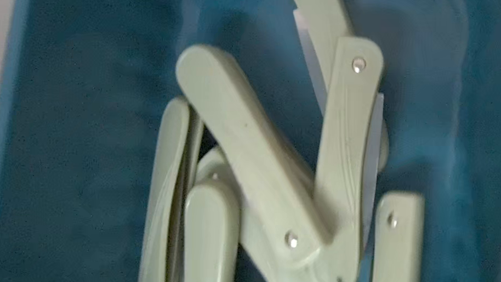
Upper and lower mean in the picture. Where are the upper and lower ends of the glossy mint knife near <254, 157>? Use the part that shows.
<194, 45> and <310, 262>
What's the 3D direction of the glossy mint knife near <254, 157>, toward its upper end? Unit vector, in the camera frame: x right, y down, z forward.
[-0.46, -0.84, 0.30]
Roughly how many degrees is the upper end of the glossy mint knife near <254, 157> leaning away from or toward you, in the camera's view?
away by 17 deg
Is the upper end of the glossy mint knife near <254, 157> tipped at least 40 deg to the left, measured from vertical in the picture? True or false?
false
